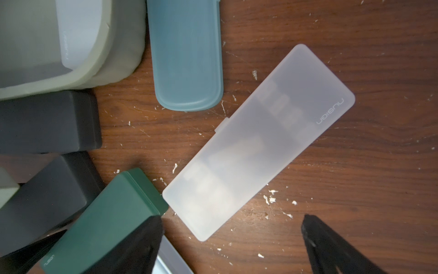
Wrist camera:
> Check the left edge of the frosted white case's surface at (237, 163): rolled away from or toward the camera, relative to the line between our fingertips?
Away from the camera
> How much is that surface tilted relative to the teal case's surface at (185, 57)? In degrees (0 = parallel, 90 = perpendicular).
2 degrees
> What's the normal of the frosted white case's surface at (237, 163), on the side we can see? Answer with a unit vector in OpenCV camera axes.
(-0.19, 0.06, -0.98)
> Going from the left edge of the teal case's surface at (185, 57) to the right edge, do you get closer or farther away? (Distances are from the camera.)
Closer
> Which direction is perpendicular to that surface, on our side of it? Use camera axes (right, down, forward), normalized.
(-0.17, 0.08, -0.98)
